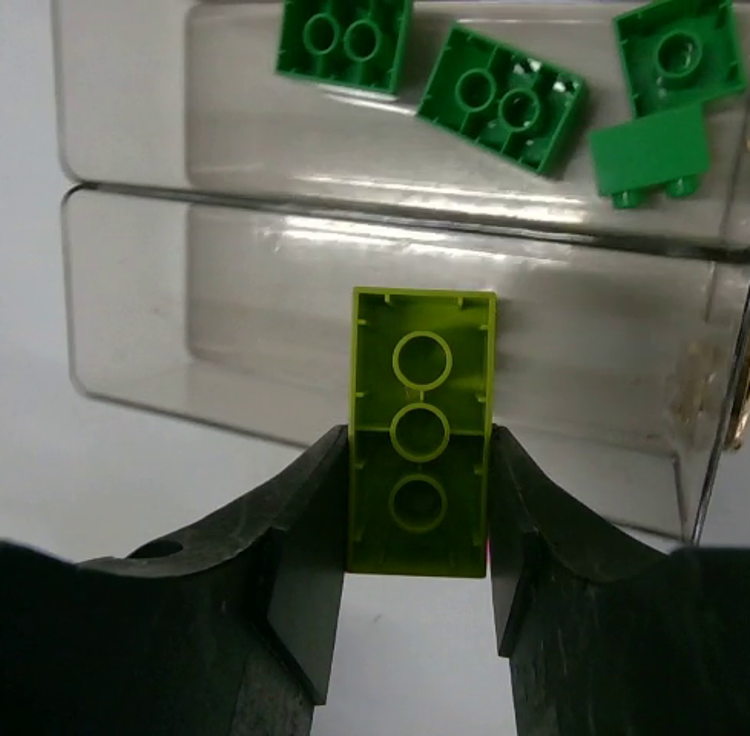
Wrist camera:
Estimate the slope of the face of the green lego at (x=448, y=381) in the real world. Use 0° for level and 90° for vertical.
23 degrees
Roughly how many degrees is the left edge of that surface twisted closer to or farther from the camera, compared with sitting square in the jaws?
0 degrees
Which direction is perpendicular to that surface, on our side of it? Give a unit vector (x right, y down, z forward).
(-0.12, -0.03, -0.99)
